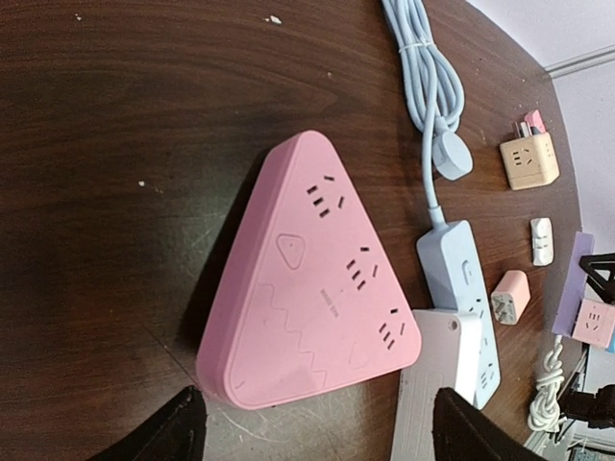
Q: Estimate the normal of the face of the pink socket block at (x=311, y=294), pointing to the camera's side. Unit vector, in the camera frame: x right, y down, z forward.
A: [0.63, -0.18, -0.76]
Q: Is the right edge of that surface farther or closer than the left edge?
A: Farther.
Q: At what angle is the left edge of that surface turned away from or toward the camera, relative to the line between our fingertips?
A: Toward the camera by 41°.
